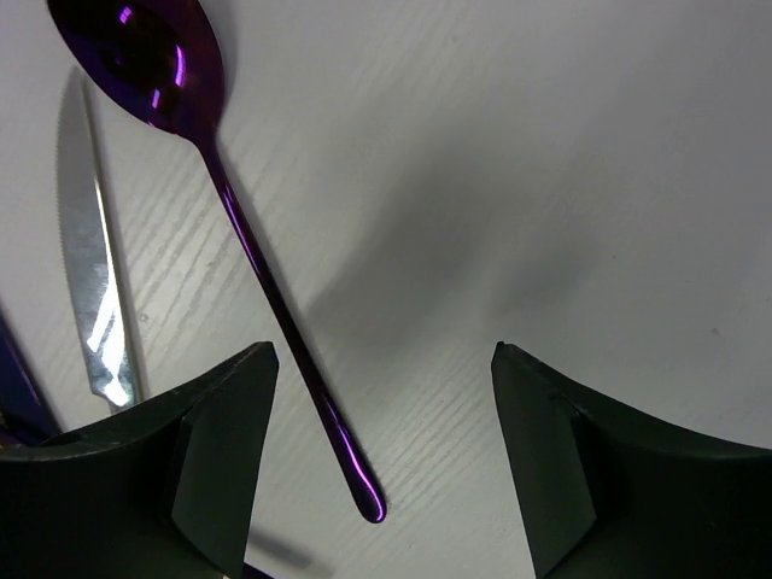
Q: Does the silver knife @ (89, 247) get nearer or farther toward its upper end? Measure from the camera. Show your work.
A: Ends: upper (62, 66); lower (114, 411)
Axis, lower to upper (right, down, forward): x=0.03, y=-0.96, z=-0.29
Result: Nearer.
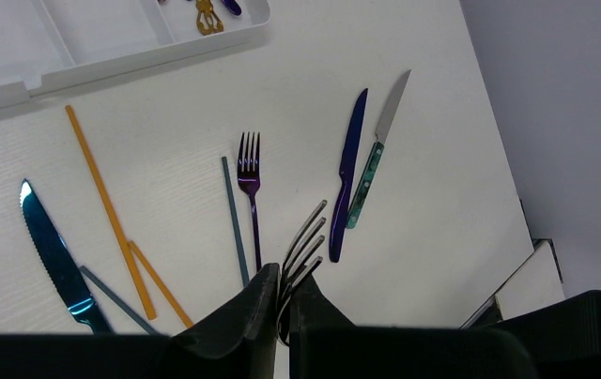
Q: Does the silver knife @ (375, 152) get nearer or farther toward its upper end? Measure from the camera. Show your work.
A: Ends: upper (404, 68); lower (349, 228)
Axis, lower to upper (right, down, forward): x=0.35, y=-0.87, z=0.36
Result: Farther.
